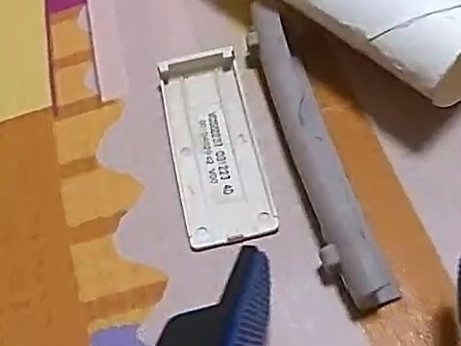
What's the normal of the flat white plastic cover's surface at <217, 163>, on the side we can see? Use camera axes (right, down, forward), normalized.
(-0.12, -0.50, -0.86)
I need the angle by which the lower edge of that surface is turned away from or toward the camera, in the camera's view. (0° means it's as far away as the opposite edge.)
31° toward the camera
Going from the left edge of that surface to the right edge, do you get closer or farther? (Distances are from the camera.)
closer
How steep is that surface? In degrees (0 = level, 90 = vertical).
1°
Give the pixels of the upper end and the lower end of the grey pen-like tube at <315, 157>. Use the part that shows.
<256, 4> and <376, 309>
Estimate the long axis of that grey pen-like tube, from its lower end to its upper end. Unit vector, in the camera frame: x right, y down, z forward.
(-0.25, -0.83, 0.49)
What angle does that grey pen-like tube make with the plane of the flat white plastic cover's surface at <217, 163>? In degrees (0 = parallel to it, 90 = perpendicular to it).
1°
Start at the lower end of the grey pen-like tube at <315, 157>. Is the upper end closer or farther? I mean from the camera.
farther
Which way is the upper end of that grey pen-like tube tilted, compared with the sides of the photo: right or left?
left
